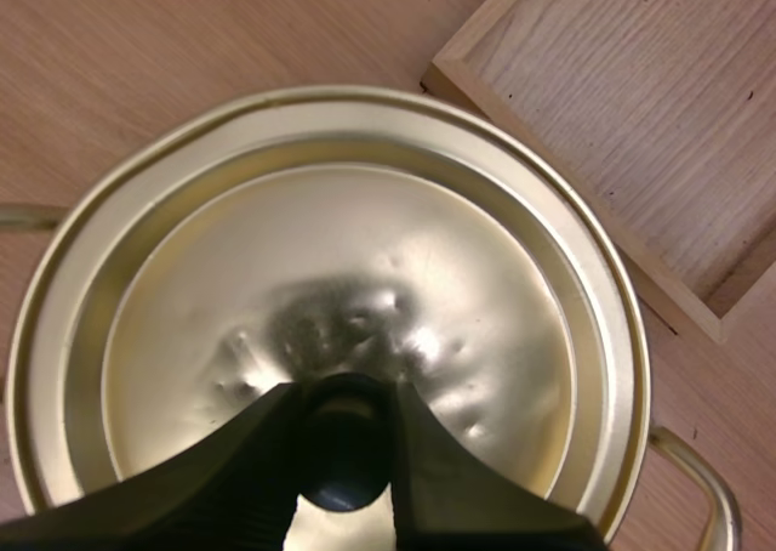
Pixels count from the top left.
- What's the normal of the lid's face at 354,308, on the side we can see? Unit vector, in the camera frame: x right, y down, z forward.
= (0.03, 0.07, -1.00)
